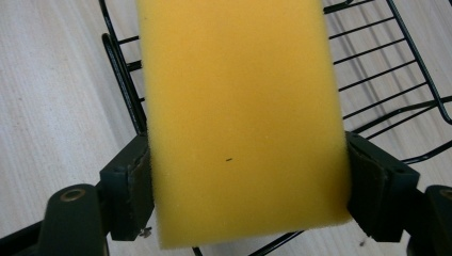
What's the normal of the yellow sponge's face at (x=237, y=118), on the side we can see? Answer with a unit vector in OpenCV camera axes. (0.05, -0.06, -1.00)
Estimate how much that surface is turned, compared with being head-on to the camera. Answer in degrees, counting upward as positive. 6
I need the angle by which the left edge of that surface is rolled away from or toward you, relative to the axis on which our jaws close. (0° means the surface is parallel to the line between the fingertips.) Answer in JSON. {"direction": "toward", "degrees": 2}
